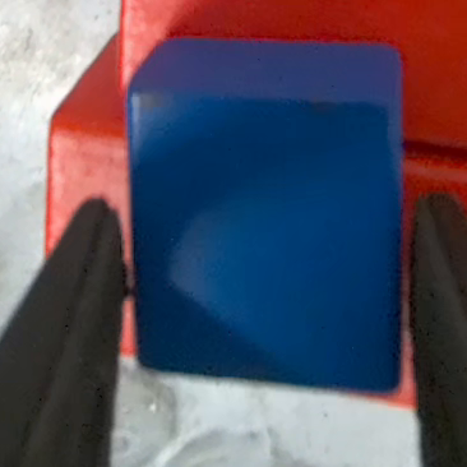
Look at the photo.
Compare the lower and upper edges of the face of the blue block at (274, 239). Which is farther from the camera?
the lower edge
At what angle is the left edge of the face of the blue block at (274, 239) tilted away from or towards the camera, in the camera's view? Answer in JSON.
{"direction": "away", "degrees": 7}
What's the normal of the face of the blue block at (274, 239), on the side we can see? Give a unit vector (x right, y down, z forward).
x=-0.14, y=0.50, z=-0.85
